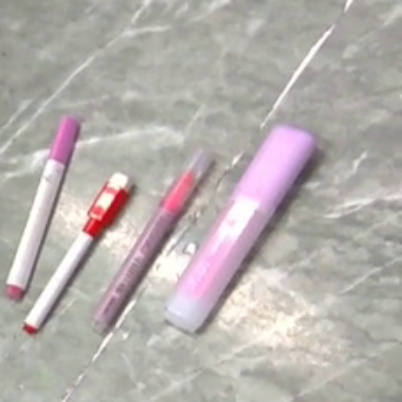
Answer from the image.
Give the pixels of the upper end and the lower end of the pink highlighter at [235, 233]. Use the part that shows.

[301, 130] and [176, 326]

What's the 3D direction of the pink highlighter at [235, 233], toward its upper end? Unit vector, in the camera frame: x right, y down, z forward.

x=0.47, y=-0.87, z=0.16

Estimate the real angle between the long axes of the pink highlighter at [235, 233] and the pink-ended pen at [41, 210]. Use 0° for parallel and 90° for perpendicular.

16°.

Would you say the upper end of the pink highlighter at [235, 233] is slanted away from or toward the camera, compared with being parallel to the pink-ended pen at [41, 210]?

Toward.

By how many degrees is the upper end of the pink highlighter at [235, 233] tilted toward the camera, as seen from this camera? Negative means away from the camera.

-8

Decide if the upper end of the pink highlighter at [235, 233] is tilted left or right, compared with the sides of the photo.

Right.

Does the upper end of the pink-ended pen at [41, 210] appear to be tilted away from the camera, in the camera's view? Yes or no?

Yes.

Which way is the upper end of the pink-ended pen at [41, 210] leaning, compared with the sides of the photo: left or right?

Right.

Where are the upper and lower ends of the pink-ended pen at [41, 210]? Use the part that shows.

[72, 116] and [12, 299]

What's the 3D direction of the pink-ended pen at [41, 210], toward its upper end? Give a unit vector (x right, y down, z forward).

x=0.24, y=-0.92, z=0.31

